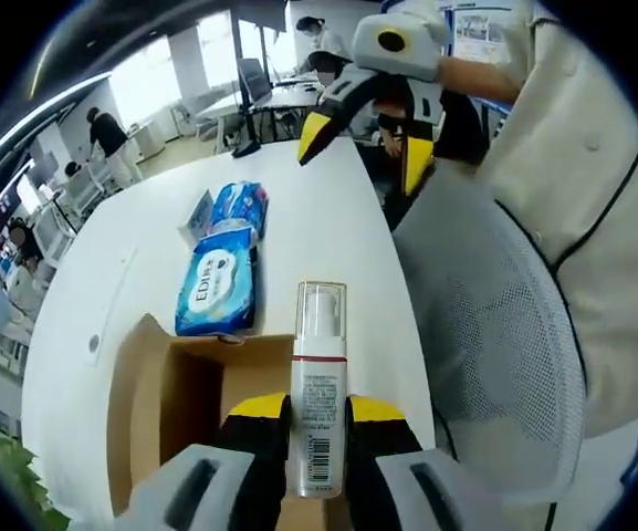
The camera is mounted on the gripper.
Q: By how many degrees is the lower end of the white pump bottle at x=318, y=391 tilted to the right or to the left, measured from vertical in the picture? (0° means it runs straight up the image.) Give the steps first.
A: Ends: lower x=314, y=498; upper x=321, y=281
Result: to the left by 2 degrees
